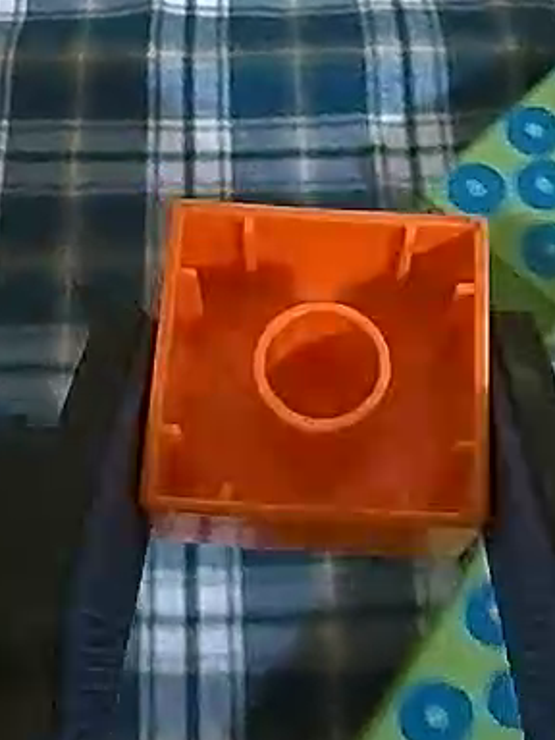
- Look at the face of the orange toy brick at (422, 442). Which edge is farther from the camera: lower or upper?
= upper
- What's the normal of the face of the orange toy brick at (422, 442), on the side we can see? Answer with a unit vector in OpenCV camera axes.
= x=0.01, y=-0.34, z=-0.94
